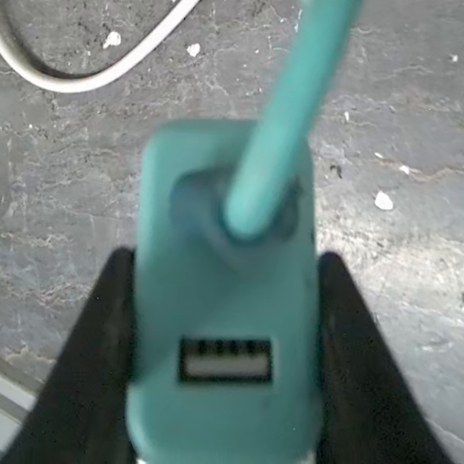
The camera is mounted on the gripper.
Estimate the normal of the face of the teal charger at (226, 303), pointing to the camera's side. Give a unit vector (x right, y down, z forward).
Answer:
(0.04, 0.14, -0.99)
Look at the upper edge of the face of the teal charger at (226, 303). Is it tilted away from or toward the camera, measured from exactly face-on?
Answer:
toward
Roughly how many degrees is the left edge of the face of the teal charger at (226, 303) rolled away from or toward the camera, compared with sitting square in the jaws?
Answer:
toward by 2 deg
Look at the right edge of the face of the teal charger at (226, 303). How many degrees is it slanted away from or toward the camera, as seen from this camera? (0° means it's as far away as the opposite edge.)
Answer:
away by 2 deg
